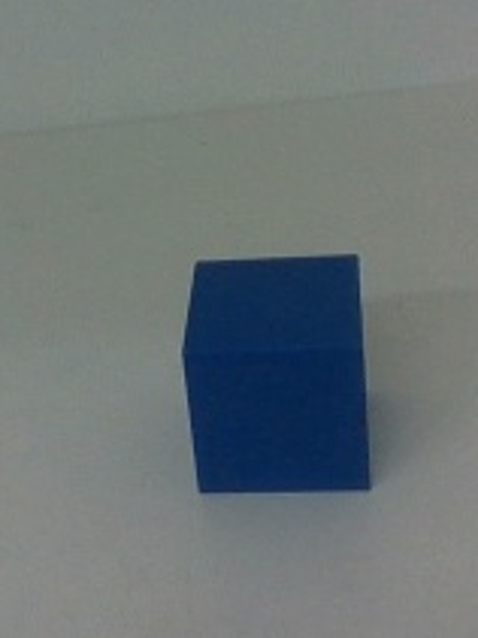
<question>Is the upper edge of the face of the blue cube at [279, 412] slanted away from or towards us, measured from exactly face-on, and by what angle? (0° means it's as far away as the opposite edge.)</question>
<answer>Towards by 40 degrees.</answer>
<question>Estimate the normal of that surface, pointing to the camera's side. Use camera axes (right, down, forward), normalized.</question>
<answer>x=0.00, y=0.59, z=-0.81</answer>
